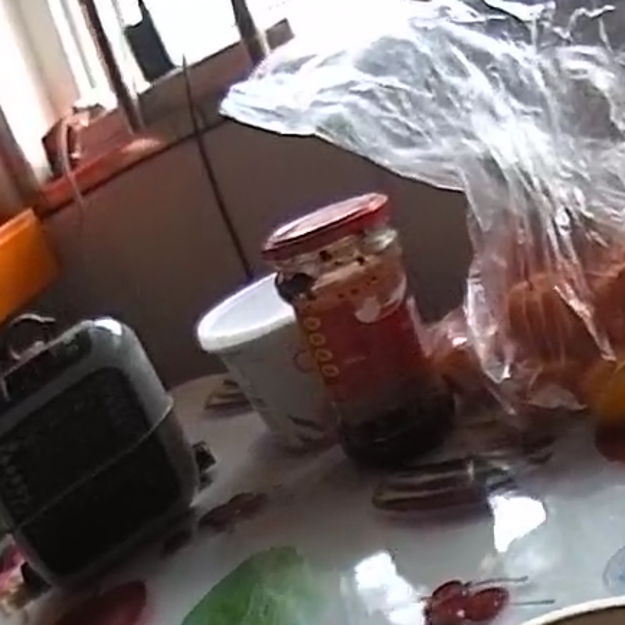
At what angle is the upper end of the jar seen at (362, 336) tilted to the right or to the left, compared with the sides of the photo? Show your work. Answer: Ends: upper (323, 207); lower (404, 464)
Result: 17 deg left
